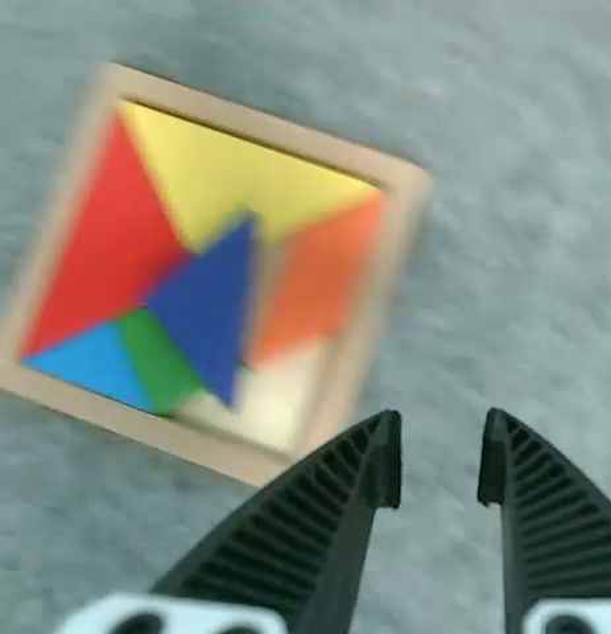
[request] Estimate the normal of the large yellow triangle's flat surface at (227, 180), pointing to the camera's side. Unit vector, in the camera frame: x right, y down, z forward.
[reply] [-0.22, -0.15, -0.97]
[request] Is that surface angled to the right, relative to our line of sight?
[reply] Nope
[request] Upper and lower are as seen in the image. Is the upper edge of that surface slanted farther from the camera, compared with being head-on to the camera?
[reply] Yep
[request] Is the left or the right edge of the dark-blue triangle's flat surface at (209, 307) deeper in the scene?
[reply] Left
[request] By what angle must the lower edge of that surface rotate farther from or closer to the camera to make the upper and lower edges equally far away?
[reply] Turn it farther from the camera by 6 degrees
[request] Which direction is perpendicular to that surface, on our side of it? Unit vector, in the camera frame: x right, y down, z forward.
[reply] [-0.22, -0.08, -0.97]
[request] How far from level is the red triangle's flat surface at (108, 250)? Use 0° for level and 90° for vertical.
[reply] 3 degrees
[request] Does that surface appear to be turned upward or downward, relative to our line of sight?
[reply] Up
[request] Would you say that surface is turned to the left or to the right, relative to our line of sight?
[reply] Left
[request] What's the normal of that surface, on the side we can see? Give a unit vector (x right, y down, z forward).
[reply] [-0.27, -0.13, -0.95]
